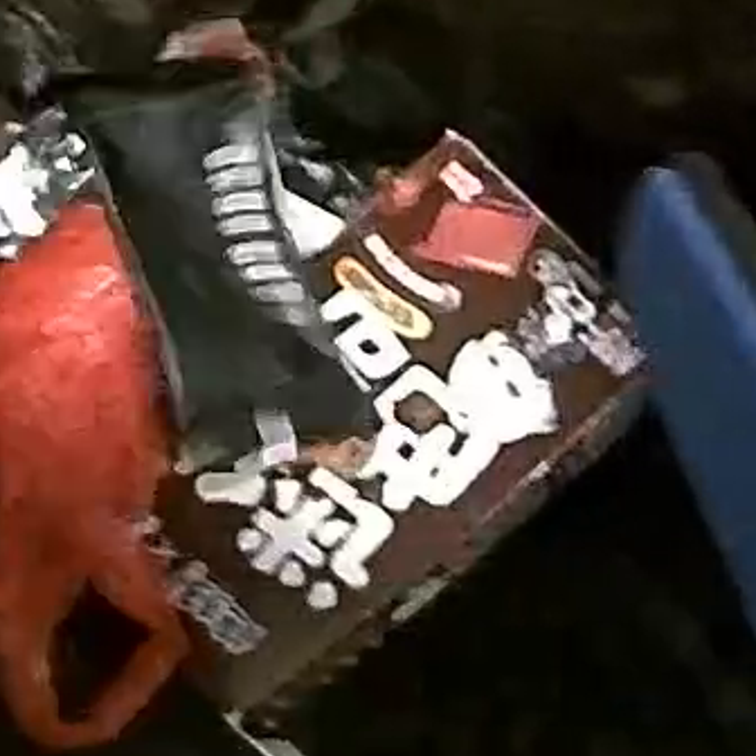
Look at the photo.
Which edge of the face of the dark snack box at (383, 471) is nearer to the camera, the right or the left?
The left edge.

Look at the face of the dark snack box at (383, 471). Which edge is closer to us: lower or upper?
The upper edge.

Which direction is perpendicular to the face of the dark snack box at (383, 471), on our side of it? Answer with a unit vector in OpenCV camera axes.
x=0.15, y=0.17, z=-0.97

